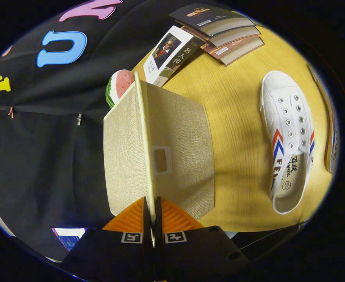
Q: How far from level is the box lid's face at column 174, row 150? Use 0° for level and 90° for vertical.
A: 84 deg
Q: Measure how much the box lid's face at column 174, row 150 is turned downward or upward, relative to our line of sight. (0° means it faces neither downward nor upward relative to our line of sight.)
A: upward by 10 deg
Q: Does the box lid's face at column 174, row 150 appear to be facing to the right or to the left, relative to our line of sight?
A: to the right
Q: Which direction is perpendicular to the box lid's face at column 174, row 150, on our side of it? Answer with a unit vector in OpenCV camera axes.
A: x=0.74, y=-0.18, z=-0.65
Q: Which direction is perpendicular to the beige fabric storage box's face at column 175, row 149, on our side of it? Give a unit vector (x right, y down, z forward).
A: x=0.73, y=-0.18, z=-0.65
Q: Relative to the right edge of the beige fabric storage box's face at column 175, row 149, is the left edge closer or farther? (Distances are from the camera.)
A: closer
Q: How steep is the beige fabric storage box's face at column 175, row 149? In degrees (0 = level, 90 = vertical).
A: 84 deg
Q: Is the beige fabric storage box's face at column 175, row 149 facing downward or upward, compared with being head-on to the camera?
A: upward
